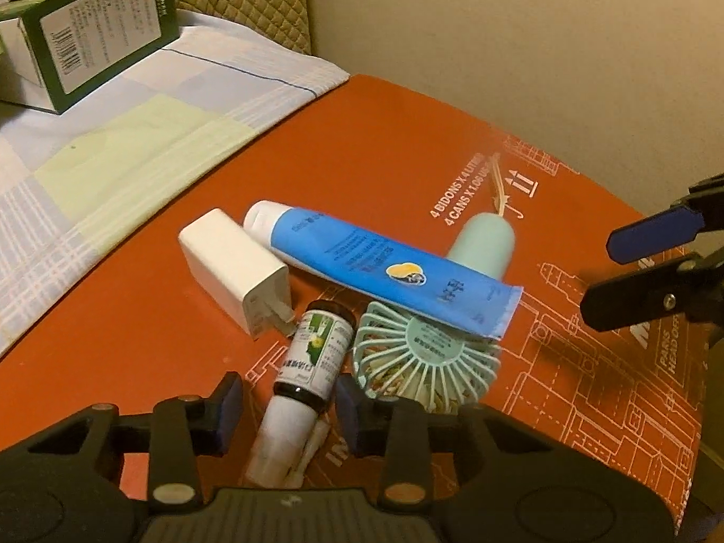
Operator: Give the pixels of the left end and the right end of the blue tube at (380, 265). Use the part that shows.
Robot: (245, 217) and (512, 318)
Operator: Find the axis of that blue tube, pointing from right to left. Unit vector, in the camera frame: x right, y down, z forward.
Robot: [-0.89, -0.34, 0.31]
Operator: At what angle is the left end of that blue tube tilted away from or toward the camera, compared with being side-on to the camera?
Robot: Away by 18 deg.
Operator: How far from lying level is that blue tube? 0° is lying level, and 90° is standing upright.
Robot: 9 deg.
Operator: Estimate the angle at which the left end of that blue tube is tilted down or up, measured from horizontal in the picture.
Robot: Up by 21 deg.
